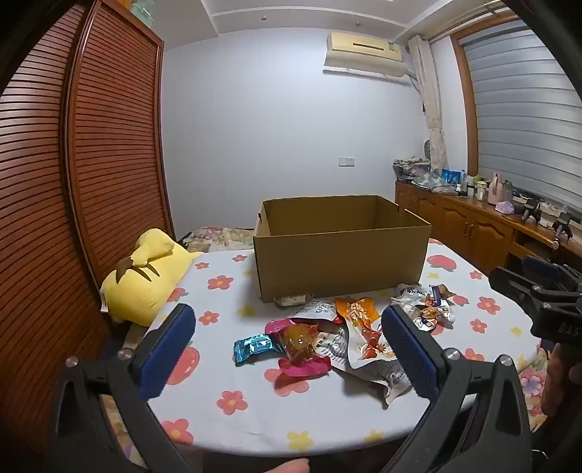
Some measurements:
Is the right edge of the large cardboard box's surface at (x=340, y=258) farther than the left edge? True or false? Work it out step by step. Normal (right, down, forward): [0.07, 0.42, -0.91]
Result: True
